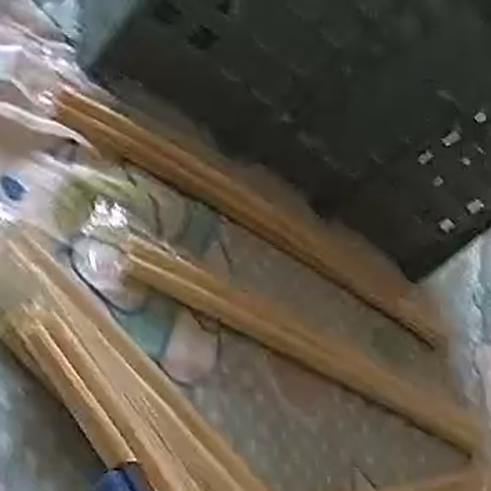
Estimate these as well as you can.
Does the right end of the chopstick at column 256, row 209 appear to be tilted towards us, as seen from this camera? no
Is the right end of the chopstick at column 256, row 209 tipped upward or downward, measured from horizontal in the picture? down
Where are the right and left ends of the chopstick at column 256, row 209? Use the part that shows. column 450, row 328 and column 53, row 101
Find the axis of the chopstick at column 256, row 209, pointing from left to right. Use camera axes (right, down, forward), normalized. x=0.64, y=0.32, z=0.70
